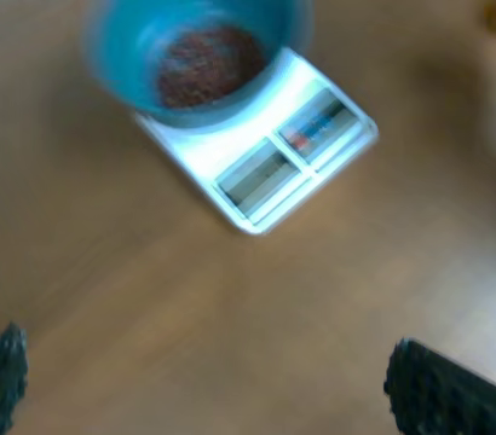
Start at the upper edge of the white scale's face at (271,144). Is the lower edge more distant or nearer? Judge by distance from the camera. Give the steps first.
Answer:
Normal (right, down, forward): [0.02, -0.20, -0.98]
Result: nearer
